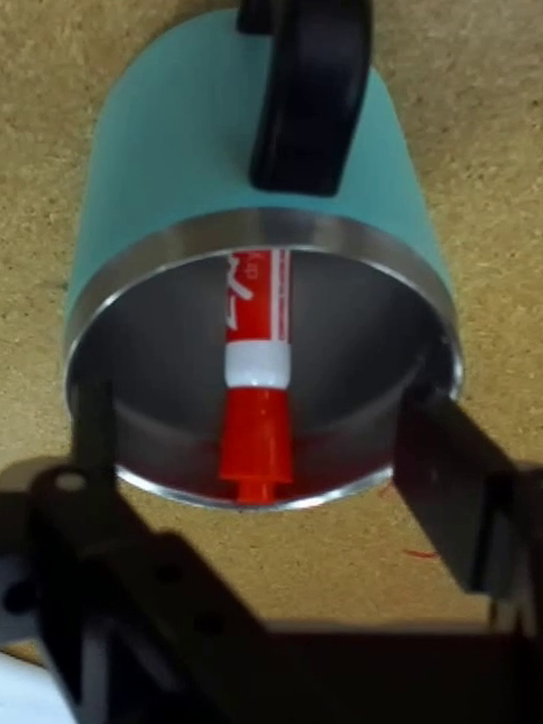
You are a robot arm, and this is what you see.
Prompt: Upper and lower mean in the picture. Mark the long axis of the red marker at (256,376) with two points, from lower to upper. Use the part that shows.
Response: (256,505) and (257,249)

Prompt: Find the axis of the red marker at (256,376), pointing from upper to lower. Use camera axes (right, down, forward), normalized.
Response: (0.00, 0.99, -0.11)

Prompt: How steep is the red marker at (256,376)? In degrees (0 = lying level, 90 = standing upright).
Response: 52 degrees

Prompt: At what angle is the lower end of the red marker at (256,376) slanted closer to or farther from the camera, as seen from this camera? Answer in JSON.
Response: {"direction": "closer", "degrees": 6}

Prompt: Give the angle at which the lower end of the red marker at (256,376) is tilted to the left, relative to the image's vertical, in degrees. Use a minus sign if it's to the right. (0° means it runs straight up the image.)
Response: 0

